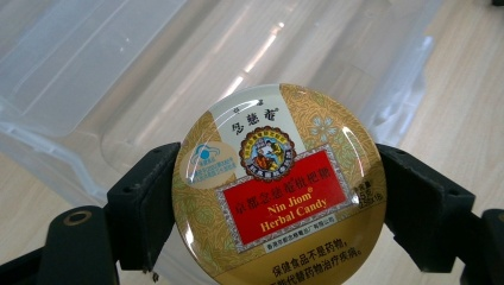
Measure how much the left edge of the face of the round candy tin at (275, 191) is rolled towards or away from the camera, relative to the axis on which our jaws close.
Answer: 3 deg towards
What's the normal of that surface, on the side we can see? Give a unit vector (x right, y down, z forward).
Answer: (0.05, -0.13, -0.99)
